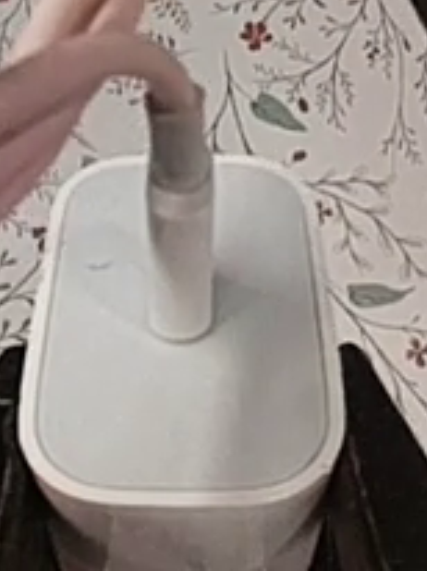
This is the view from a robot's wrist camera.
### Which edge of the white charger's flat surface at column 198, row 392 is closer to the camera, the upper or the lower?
lower

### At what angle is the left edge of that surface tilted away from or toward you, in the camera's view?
3 degrees toward

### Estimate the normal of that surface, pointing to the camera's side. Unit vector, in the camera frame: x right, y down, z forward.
[0.06, -0.39, -0.92]

